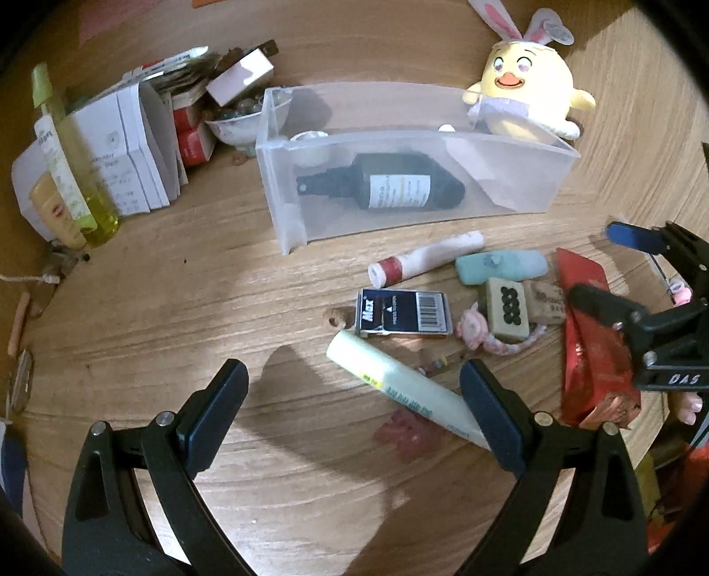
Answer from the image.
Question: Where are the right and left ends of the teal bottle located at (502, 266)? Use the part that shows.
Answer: (548, 263) and (455, 269)

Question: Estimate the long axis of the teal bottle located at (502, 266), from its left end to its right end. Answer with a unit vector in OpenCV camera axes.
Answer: (1.00, -0.08, 0.03)

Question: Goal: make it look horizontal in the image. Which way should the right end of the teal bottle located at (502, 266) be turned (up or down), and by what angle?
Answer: turn it 4 degrees down

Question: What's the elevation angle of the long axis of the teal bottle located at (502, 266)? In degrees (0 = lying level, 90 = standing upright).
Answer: 2 degrees

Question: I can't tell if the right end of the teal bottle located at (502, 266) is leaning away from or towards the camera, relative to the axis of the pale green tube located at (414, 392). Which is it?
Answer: away from the camera

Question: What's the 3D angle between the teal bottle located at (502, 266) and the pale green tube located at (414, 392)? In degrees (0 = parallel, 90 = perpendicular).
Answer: 41 degrees

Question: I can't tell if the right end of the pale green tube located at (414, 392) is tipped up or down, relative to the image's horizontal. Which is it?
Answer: down

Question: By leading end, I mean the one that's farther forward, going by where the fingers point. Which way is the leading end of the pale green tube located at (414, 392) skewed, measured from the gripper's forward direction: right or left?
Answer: left

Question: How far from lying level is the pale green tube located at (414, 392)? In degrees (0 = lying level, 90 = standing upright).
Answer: 1 degree

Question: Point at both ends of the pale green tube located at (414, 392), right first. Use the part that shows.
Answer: (499, 440) and (332, 339)

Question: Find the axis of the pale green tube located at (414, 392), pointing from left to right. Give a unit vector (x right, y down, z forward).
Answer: (0.81, 0.48, -0.33)

